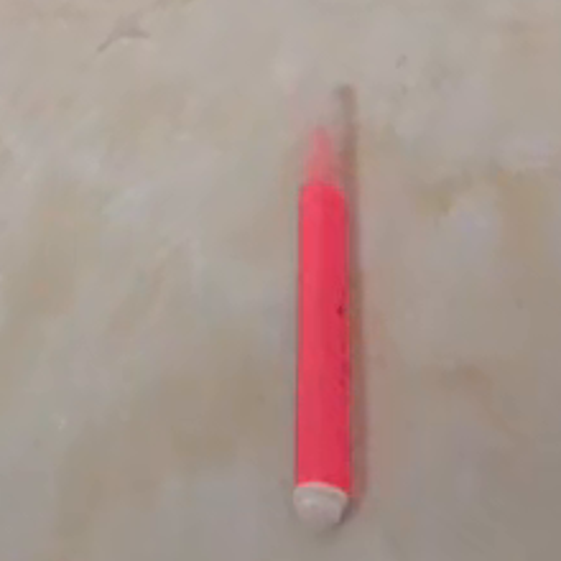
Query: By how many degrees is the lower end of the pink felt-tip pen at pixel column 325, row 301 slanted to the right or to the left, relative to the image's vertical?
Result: 0°
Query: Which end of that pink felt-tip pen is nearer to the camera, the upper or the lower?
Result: the lower end
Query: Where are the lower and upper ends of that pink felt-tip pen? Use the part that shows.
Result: column 325, row 526 and column 325, row 92
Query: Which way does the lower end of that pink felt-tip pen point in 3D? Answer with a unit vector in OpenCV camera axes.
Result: x=-0.02, y=0.81, z=-0.58
